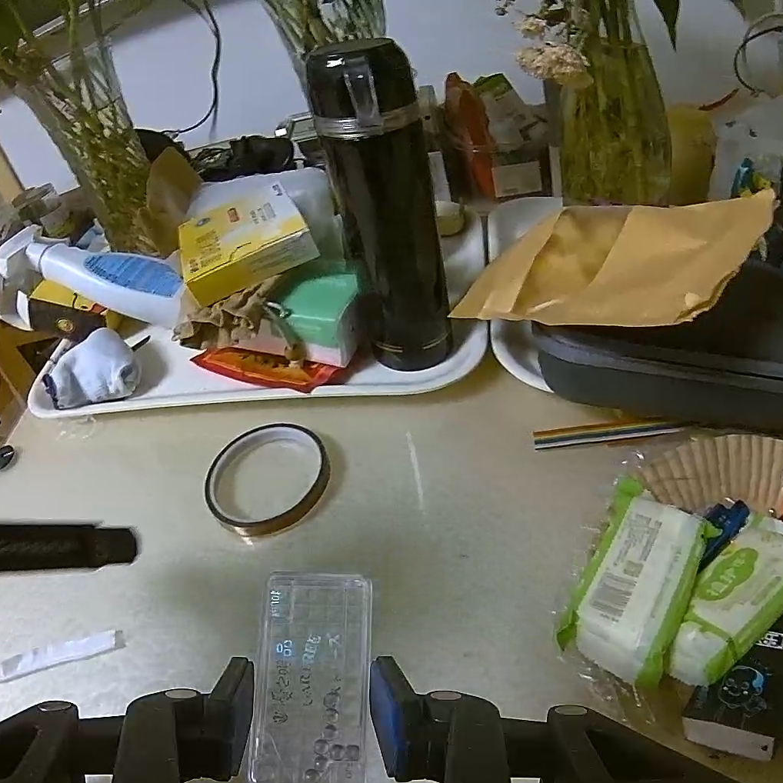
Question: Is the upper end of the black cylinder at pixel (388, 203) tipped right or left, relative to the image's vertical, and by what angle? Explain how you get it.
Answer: Ends: upper (355, 40); lower (414, 370)
Result: 10° left.

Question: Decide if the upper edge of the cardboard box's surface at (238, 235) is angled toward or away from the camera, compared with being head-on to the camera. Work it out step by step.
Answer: Normal (right, down, forward): [-0.21, -0.66, -0.72]
Result: Away from the camera.

